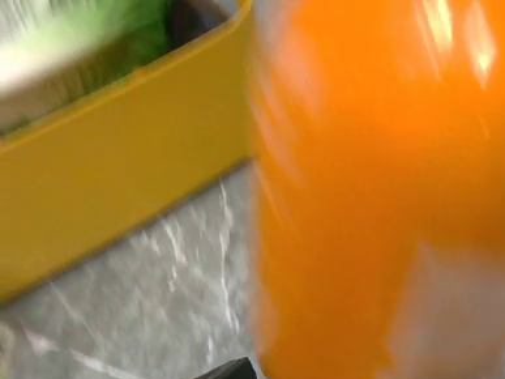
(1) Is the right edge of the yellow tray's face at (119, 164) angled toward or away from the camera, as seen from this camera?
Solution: Away.
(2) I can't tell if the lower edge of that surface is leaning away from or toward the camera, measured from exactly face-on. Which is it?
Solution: Away.
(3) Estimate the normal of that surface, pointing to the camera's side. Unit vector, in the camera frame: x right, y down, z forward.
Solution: x=0.55, y=0.65, z=-0.53
